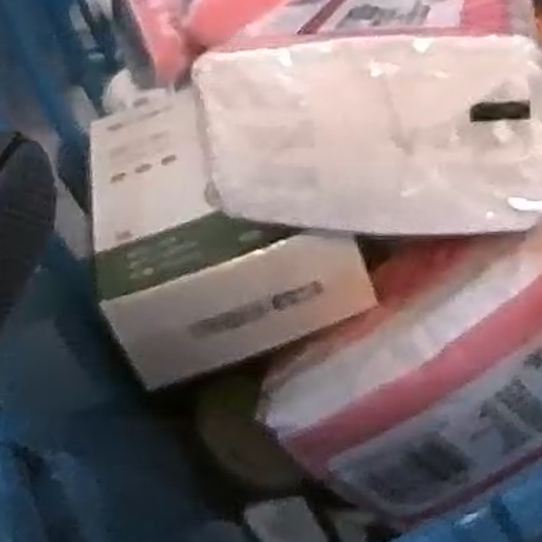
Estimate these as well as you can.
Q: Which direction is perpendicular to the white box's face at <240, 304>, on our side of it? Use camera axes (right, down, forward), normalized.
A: x=0.16, y=0.64, z=-0.75
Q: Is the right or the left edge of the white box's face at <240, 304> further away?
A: right
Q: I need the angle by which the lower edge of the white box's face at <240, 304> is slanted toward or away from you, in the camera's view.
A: away by 42 deg
